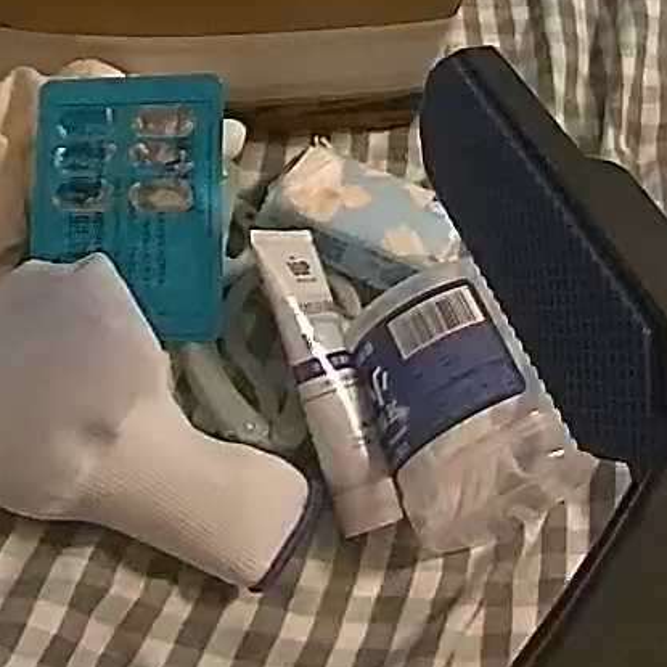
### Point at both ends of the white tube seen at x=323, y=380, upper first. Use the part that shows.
x=276, y=224 and x=367, y=534

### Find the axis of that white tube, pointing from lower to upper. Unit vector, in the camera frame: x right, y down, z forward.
x=-0.30, y=-0.92, z=0.23

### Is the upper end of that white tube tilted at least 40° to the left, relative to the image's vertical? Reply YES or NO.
NO

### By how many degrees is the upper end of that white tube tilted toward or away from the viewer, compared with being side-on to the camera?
away by 11°

